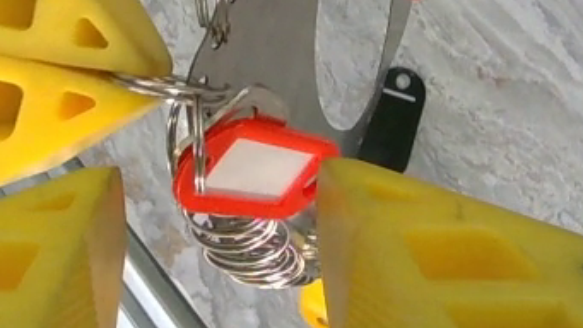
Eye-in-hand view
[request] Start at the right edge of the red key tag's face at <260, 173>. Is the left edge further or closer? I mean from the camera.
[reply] Closer
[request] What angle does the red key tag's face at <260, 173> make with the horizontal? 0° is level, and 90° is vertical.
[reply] 62 deg
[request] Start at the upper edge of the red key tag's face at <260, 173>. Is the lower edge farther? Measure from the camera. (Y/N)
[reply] Y
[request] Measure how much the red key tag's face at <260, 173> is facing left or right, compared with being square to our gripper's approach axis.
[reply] Right by 22 deg
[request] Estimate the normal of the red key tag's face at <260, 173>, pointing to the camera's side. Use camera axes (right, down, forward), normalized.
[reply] (0.47, 0.58, -0.66)
